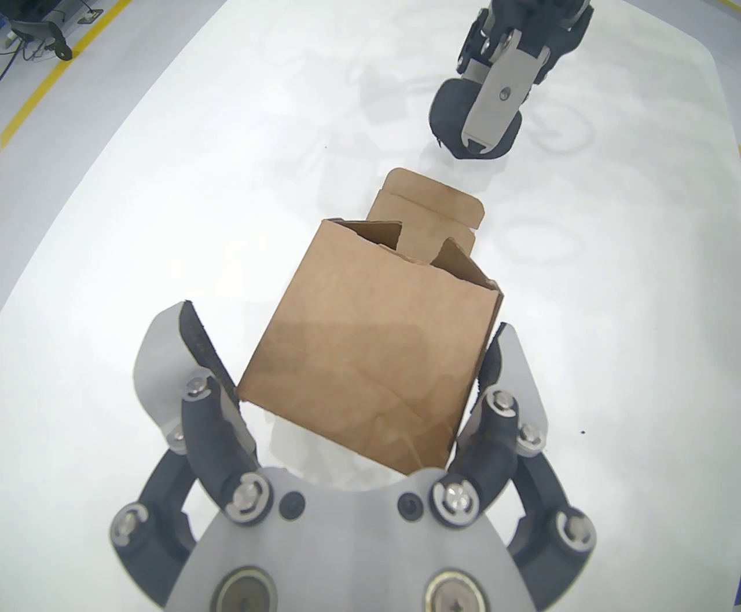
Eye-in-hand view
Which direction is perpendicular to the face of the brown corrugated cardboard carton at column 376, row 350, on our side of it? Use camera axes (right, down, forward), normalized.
x=0.11, y=-0.32, z=-0.94
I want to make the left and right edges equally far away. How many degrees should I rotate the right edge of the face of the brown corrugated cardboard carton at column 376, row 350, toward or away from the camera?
Turn it toward the camera by 7°
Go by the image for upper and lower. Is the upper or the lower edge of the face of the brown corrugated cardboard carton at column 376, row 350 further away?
Upper
